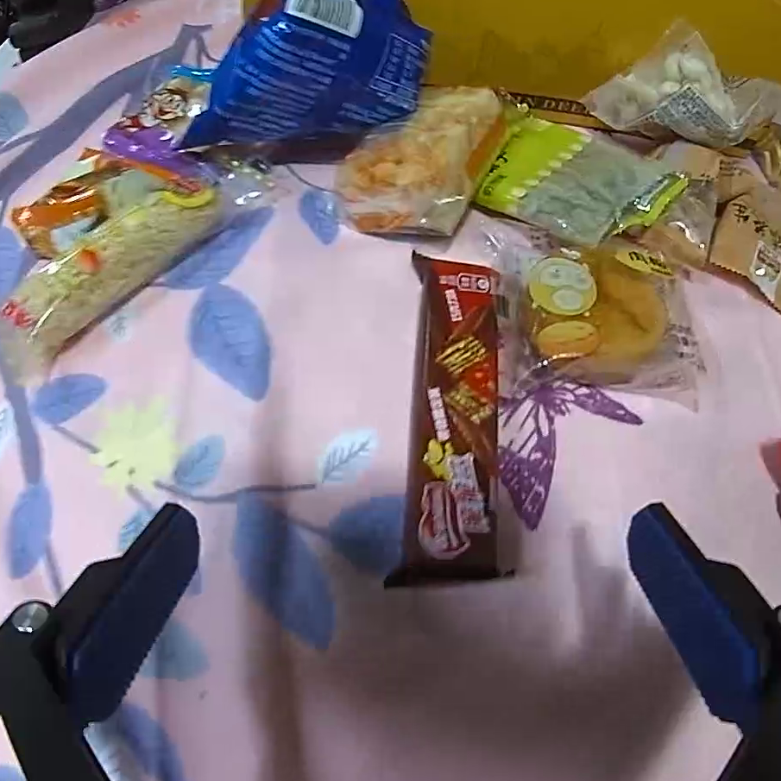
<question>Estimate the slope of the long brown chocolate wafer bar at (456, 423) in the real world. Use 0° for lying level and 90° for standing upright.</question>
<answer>1°</answer>
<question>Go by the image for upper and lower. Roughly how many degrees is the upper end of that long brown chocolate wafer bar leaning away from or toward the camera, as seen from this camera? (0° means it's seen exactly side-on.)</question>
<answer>27° away</answer>
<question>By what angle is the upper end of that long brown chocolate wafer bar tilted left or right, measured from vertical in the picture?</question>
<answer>2° right</answer>
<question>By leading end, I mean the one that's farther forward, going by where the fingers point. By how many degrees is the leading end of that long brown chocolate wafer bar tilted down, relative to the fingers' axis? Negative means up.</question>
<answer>-43</answer>
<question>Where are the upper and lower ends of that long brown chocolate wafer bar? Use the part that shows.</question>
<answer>(461, 254) and (448, 590)</answer>
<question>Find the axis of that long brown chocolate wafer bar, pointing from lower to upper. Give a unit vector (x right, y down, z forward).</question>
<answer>x=0.09, y=-0.88, z=0.46</answer>
